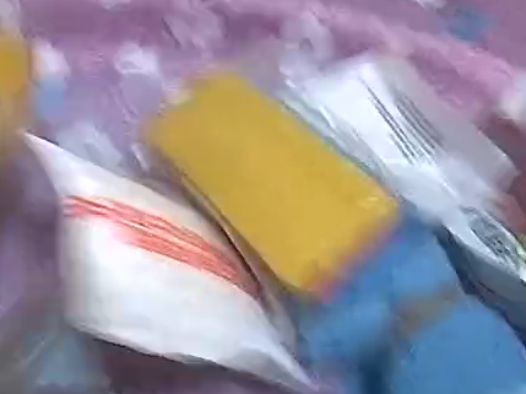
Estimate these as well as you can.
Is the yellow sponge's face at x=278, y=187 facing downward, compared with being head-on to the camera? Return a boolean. False
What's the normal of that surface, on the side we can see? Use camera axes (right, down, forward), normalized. [-0.30, -0.63, -0.72]
